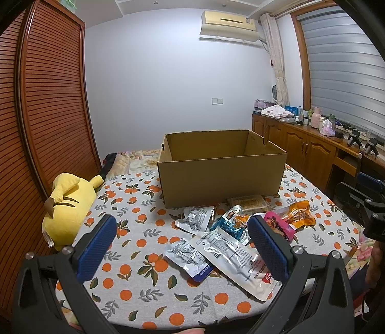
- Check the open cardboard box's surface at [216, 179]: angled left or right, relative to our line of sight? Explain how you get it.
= Normal (right, down, forward): (0.10, 0.48, -0.87)
Result: Right.
